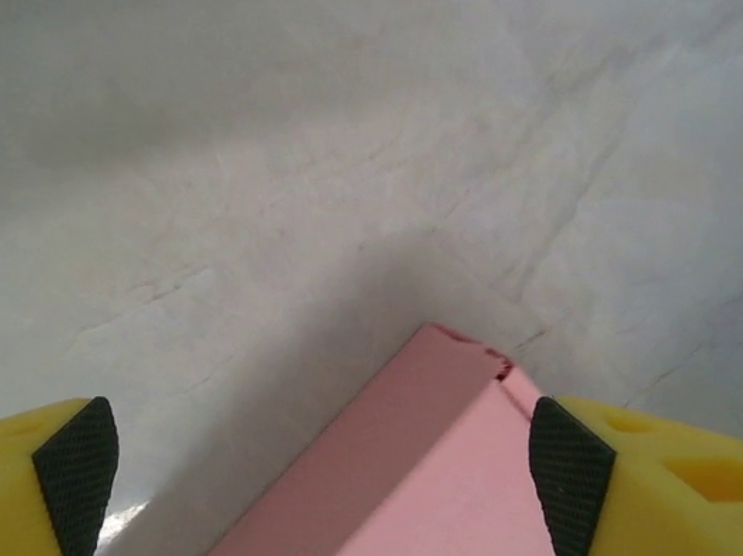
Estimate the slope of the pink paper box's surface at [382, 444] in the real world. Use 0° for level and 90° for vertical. 88°.
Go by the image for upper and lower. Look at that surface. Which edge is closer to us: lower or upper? Lower.
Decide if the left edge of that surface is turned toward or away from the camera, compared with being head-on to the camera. Away.
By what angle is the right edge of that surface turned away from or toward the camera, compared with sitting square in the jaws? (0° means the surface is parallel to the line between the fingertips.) Toward by 37°.
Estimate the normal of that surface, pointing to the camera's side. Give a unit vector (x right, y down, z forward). (-0.57, -0.66, -0.48)
